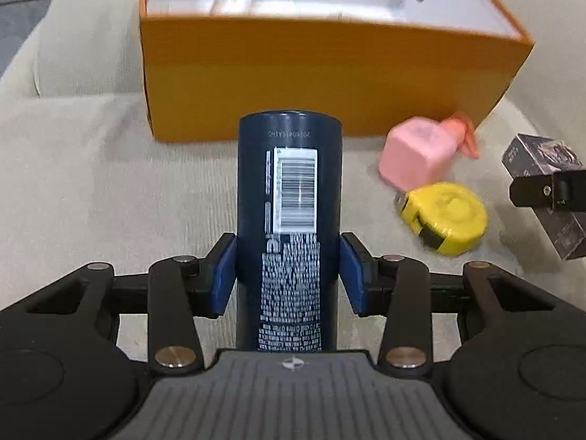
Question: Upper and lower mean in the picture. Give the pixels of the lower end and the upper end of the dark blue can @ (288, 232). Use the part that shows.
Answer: (290, 352) and (287, 110)

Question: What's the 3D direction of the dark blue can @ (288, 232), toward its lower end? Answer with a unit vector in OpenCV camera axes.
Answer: [0.01, 1.00, 0.01]

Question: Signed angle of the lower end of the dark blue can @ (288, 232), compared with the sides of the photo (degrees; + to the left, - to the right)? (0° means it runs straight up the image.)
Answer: -1

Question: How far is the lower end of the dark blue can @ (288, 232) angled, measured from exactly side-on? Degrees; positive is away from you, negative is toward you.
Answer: 3

